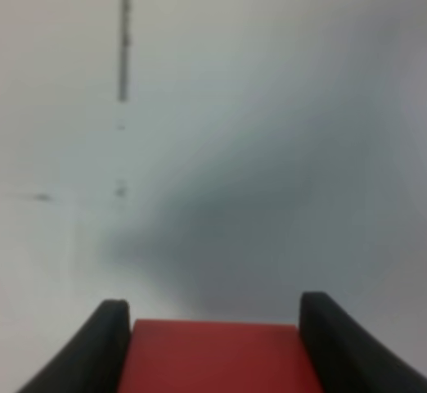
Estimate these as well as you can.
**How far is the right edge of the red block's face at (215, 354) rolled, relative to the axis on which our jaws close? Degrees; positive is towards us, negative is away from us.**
1

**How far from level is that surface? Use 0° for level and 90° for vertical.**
72 degrees.

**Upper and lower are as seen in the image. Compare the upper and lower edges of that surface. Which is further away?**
Upper.

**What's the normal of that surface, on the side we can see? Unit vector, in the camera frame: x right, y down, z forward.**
[-0.01, -0.92, -0.39]

